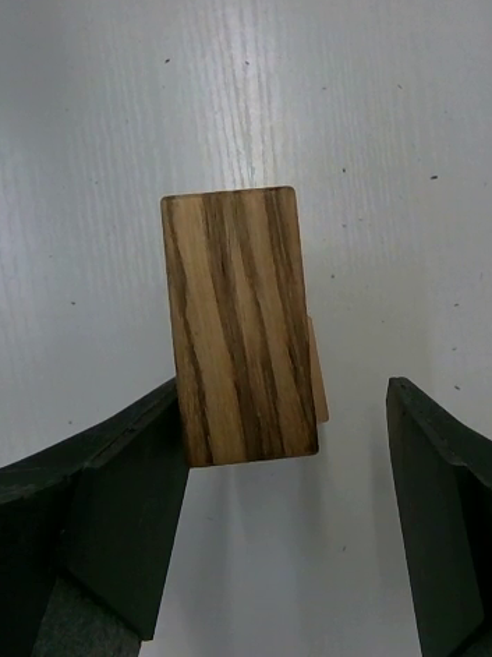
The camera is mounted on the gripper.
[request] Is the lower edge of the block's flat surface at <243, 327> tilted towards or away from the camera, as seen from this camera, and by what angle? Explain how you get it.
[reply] Normal (right, down, forward): (-0.04, -0.05, -1.00)
Result: Towards the camera by 3 deg
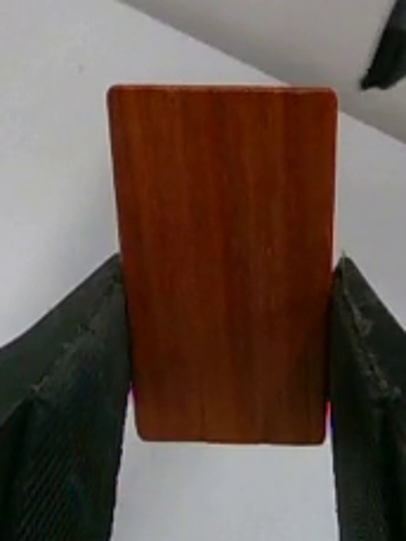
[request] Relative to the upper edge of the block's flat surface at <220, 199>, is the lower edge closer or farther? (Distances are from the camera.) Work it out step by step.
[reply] Normal (right, down, forward): (-0.08, 0.60, -0.80)
Result: Farther
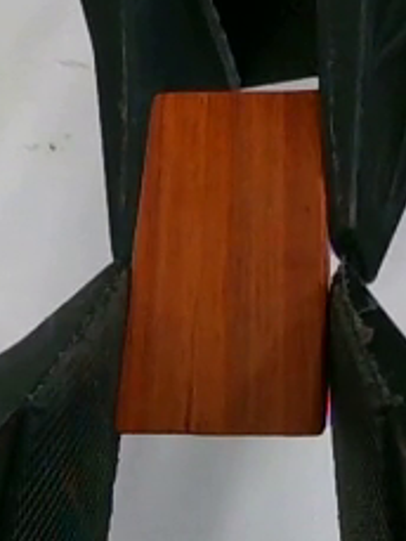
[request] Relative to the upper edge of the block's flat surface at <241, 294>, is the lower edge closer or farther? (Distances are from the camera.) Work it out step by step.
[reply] Normal (right, down, forward): (-0.12, -0.43, -0.89)
Result: Closer
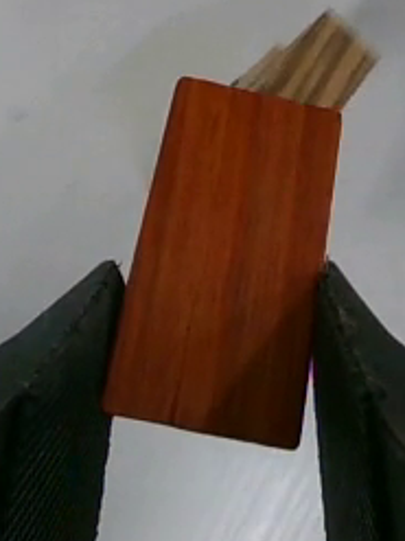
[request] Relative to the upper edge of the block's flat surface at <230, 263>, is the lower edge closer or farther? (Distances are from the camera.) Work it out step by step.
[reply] Normal (right, down, forward): (0.06, -0.31, -0.95)
Result: Closer
